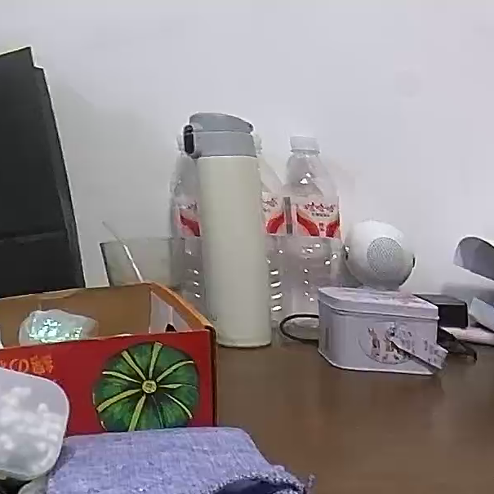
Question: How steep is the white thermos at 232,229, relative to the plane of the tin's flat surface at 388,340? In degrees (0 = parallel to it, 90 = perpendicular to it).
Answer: 3°.

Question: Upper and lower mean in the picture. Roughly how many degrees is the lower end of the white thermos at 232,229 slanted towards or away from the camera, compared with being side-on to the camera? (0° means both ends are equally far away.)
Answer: 3° away from the camera.

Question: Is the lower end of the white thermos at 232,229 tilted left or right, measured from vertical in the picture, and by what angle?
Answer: 6° right.

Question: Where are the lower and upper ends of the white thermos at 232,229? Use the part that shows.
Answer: 241,348 and 217,112

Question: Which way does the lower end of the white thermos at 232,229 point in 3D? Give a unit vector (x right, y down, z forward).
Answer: (0.04, 1.00, 0.08)

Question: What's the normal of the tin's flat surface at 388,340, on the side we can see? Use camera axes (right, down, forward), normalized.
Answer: (0.11, 0.01, -0.99)

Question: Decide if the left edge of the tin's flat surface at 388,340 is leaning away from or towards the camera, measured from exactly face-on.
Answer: Towards the camera.

